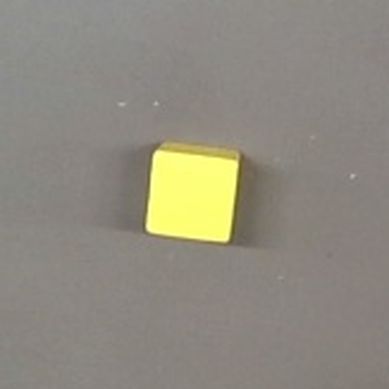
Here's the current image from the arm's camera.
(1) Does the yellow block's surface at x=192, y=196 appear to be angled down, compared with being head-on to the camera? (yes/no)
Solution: yes
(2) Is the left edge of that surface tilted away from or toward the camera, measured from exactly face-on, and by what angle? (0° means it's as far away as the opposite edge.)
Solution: 5 degrees away from the camera
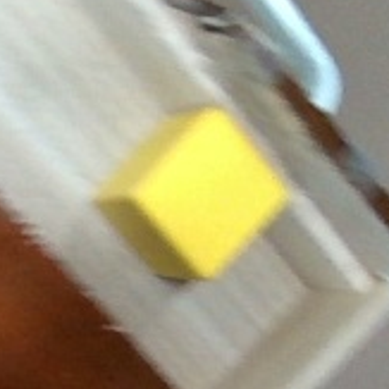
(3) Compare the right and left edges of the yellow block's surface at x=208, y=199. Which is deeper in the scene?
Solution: the right edge
